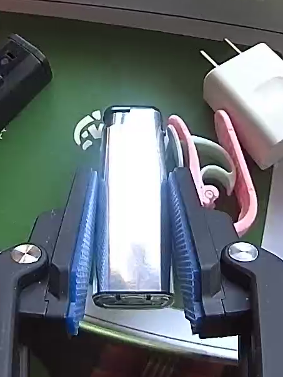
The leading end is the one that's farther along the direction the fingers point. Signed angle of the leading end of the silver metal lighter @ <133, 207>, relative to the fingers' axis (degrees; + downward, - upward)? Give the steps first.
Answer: Ends: upper <133, 106>; lower <132, 308>
Axis, lower to upper (right, down, forward): x=-0.01, y=-0.89, z=0.45
Fingers: x=-0.03, y=-0.51, z=0.86
Result: -33
